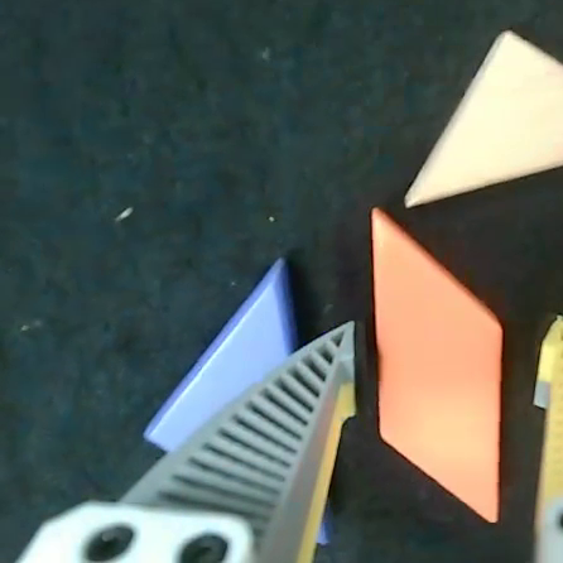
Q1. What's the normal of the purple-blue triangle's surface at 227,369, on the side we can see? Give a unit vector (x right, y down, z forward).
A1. [-0.23, 0.35, -0.91]

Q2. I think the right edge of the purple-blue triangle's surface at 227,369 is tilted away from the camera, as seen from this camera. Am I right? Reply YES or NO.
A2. NO

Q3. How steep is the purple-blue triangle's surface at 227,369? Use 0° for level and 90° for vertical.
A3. 3°

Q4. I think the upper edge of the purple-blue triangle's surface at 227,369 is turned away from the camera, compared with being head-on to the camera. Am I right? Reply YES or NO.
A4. NO

